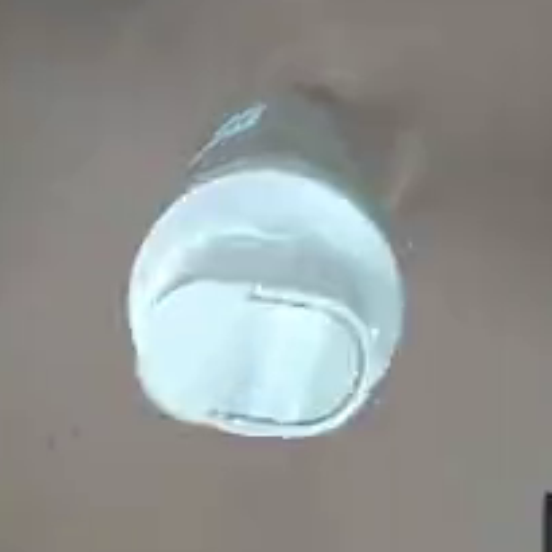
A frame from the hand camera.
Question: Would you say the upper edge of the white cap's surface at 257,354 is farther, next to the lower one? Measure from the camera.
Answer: no

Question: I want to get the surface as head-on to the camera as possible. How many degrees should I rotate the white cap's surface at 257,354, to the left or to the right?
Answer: turn it 7° to the left

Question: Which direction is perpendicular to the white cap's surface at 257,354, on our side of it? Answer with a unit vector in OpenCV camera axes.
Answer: (0.13, 0.29, -0.95)

